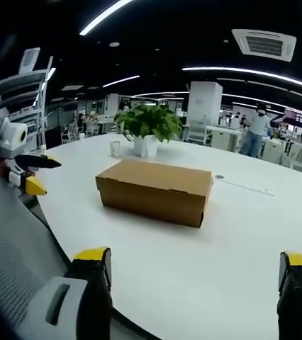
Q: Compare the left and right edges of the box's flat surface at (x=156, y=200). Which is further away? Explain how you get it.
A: Normal (right, down, forward): (-0.42, 0.37, -0.83)
Result: left
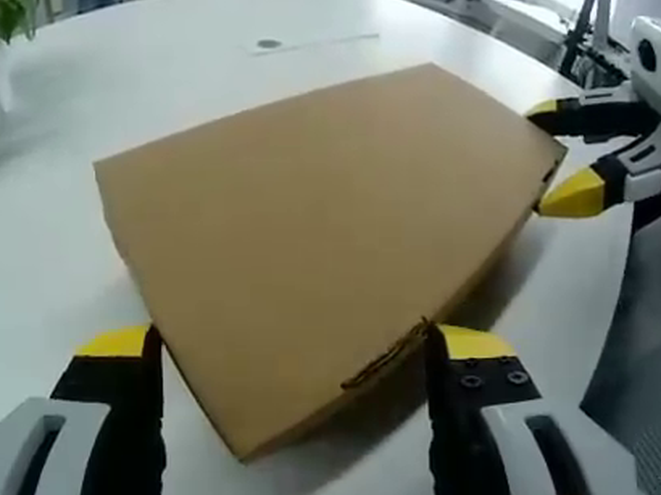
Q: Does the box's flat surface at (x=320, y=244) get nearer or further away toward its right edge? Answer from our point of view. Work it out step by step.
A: Normal (right, down, forward): (0.16, -0.58, -0.80)
Result: further away
